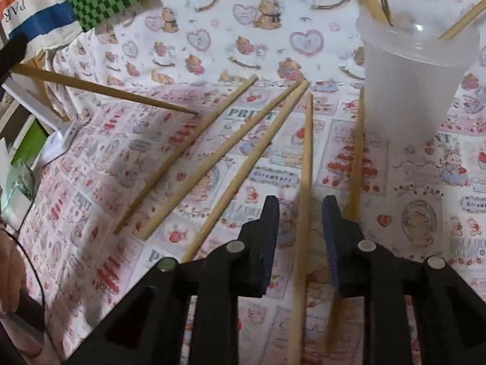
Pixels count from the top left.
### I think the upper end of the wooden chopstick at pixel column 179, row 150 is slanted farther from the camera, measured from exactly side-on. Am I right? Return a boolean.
True

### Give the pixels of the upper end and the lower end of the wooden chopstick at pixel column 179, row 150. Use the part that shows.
column 256, row 75 and column 113, row 233

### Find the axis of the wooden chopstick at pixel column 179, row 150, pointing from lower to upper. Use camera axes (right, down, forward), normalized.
x=0.59, y=-0.76, z=0.26

